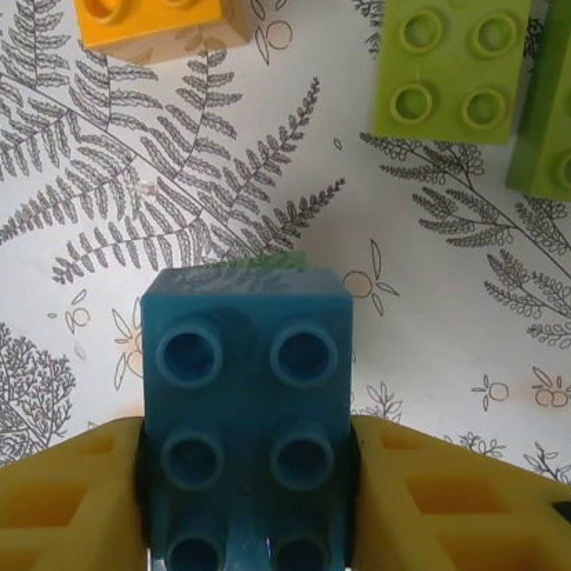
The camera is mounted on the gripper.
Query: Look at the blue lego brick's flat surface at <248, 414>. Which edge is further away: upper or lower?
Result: lower
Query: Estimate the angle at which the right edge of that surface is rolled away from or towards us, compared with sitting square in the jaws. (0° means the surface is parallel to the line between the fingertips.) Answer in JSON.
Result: {"direction": "towards", "degrees": 2}
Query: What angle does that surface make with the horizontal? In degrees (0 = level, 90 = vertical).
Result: 9 deg
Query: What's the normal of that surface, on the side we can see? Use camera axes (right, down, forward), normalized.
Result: x=0.05, y=0.19, z=-0.98
